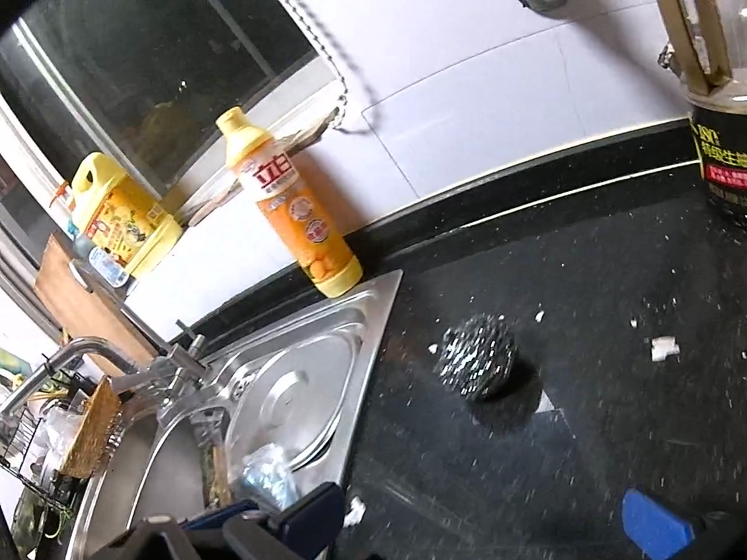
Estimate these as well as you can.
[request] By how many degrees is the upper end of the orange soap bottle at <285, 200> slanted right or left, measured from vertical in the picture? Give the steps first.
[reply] Ends: upper <226, 111>; lower <348, 290>
Result: 34° left
